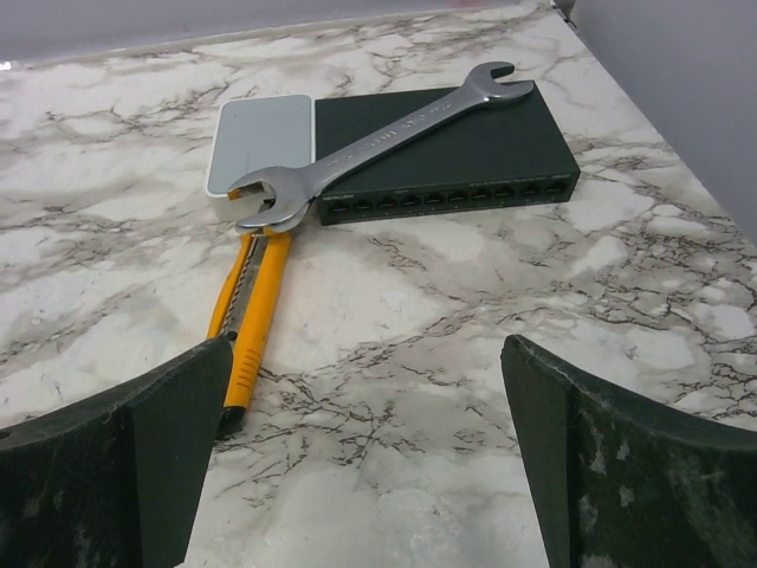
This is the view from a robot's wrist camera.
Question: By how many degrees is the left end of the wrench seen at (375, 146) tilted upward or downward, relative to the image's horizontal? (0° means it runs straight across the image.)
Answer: downward by 29°

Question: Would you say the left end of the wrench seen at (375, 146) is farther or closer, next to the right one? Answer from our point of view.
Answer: closer

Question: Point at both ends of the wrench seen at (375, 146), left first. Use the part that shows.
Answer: (235, 223) and (526, 64)

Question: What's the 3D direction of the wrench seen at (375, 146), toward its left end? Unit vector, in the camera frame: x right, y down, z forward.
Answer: [-0.78, 0.53, -0.33]

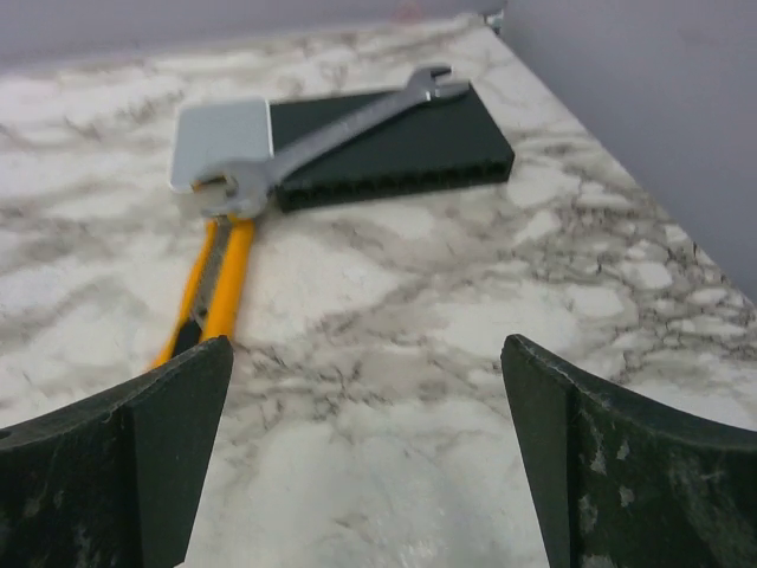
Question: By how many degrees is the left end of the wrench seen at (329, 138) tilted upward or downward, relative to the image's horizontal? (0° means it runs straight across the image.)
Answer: downward by 29°

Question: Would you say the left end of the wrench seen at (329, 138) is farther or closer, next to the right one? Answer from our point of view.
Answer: closer

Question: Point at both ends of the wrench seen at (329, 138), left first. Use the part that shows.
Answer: (200, 210) and (461, 66)

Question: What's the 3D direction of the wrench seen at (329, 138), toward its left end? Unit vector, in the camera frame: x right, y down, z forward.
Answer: [-0.72, 0.56, -0.42]

